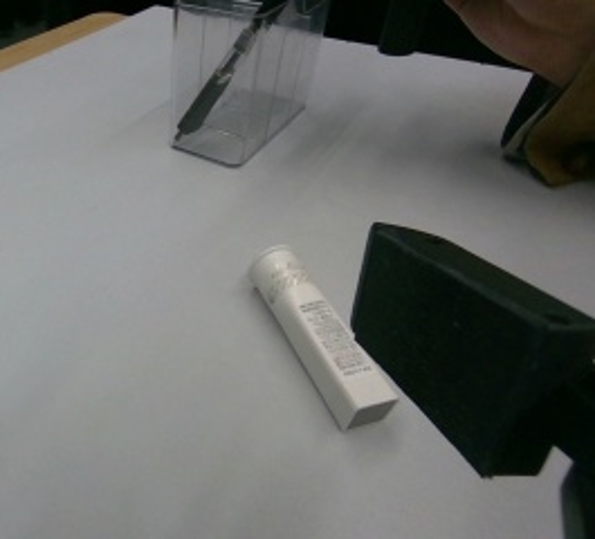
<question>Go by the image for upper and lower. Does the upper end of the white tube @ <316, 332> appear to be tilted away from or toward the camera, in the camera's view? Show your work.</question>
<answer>Ends: upper <264, 251>; lower <373, 422>
Axis, lower to upper (right, down, forward): (-0.45, -0.71, 0.54)
Result: Away.</answer>
